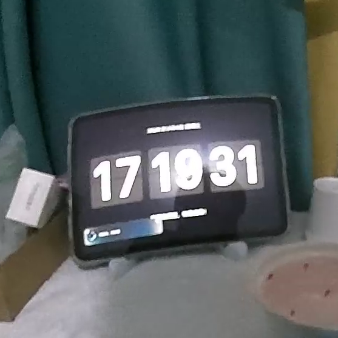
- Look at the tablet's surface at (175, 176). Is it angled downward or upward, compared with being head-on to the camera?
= Up.
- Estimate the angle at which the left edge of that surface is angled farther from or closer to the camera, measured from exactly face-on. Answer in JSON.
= {"direction": "farther", "degrees": 2}
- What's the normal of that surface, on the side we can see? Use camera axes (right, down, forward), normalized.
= [-0.06, -0.27, -0.96]
